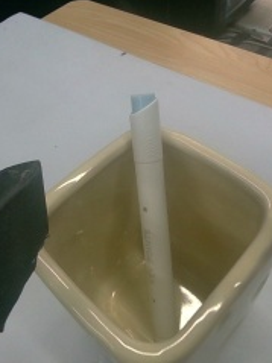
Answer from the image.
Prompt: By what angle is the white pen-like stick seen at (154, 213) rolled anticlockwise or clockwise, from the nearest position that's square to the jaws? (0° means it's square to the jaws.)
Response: Anticlockwise by 6 degrees

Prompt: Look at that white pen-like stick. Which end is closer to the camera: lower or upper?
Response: Upper

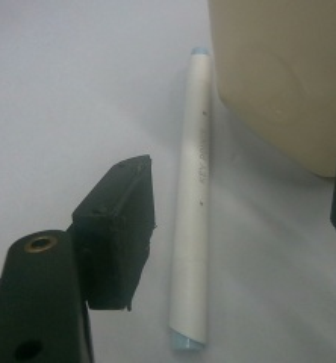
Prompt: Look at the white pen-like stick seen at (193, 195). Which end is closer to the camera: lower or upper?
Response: Lower

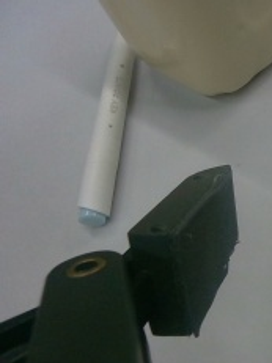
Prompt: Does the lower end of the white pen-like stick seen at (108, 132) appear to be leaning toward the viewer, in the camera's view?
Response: Yes

